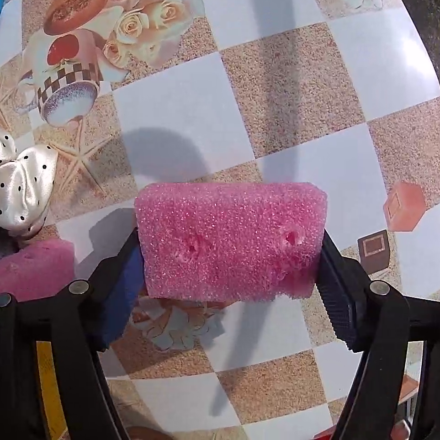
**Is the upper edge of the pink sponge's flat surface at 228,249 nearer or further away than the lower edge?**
Nearer.

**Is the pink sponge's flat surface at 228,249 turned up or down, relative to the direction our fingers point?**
Up.

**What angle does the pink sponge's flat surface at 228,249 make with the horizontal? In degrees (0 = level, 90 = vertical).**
5 deg.

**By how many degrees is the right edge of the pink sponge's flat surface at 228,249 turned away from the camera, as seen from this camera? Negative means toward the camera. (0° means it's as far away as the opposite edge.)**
-3

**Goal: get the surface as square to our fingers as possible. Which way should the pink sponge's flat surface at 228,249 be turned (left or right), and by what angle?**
Turn it 3 deg right.

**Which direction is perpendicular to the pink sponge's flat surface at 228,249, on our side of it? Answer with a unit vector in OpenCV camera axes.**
[-0.08, 0.30, -0.95]

